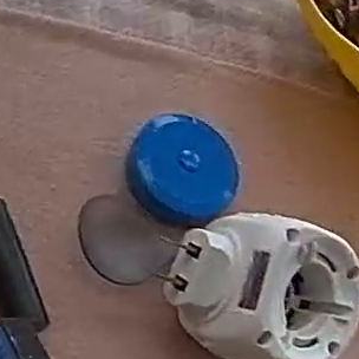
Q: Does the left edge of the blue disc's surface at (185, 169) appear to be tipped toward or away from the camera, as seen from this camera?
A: toward the camera
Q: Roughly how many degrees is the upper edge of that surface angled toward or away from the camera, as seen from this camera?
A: 33 deg away from the camera
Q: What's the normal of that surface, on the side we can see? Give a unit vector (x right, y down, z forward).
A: x=0.37, y=-0.50, z=-0.79
